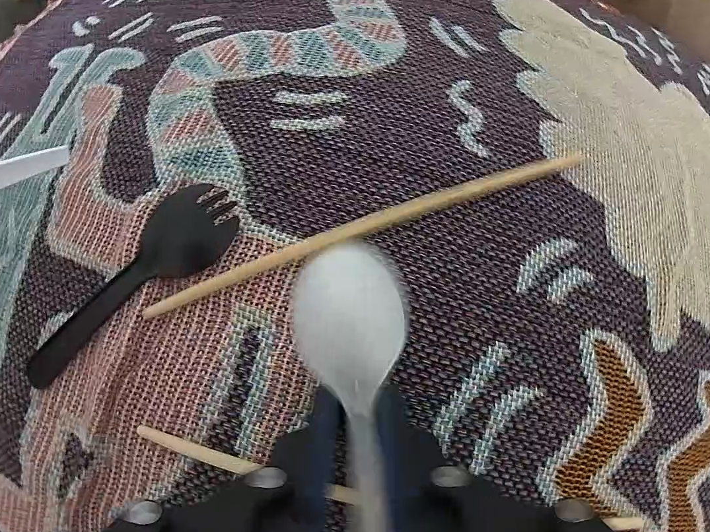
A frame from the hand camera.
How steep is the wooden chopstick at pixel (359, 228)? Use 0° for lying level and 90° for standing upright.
1°

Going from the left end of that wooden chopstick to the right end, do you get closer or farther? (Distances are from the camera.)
farther

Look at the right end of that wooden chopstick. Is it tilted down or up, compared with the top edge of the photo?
up

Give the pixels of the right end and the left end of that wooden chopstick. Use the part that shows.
(580, 156) and (142, 314)

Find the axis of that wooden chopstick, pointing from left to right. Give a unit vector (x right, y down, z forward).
(0.92, -0.35, 0.17)

